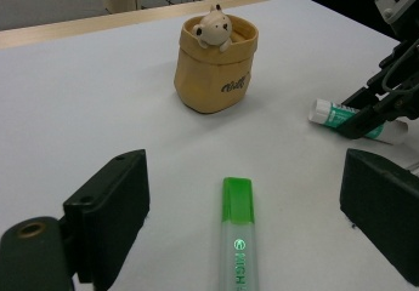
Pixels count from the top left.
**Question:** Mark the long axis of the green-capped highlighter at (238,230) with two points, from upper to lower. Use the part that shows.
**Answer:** (237,177) and (238,290)

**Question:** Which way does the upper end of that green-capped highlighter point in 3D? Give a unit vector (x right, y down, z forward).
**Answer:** [0.06, -0.73, 0.68]

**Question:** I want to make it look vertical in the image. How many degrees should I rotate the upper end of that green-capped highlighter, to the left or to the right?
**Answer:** turn it to the right by 1°

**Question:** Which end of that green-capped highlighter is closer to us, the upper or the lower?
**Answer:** the lower end

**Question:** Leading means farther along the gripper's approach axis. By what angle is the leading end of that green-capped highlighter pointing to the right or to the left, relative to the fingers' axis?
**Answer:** to the right by 1°

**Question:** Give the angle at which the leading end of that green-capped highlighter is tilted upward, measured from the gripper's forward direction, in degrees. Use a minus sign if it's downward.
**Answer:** 30

